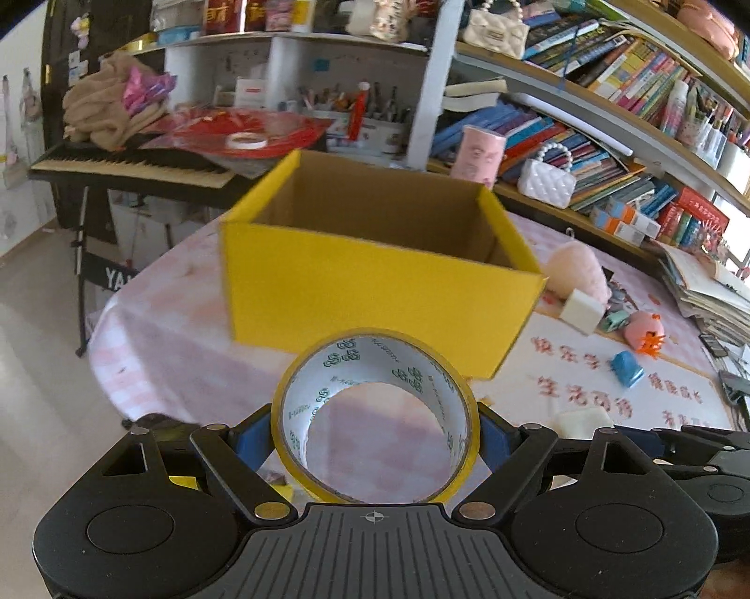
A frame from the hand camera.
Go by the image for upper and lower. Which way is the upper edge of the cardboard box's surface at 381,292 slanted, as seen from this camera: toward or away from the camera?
toward
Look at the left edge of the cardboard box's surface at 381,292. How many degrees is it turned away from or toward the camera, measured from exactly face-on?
away by 3 degrees
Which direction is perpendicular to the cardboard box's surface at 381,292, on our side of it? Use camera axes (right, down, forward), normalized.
[-0.06, 0.60, -0.79]
